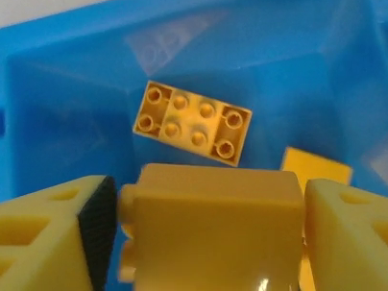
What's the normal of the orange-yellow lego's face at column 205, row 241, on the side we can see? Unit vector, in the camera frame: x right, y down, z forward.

[-0.11, 0.38, -0.92]

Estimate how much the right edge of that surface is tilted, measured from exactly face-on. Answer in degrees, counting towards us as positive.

6

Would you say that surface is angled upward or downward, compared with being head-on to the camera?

Downward.

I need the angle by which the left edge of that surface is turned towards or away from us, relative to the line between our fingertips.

4 deg away from us.

